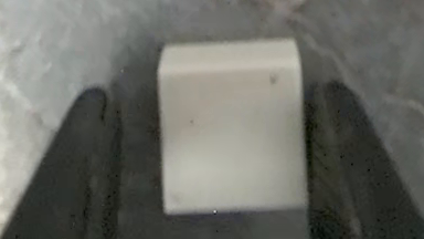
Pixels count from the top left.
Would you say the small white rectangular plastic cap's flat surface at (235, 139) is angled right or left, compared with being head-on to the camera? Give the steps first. Normal (right, down, forward): [-0.16, 0.44, -0.88]
Result: Left.
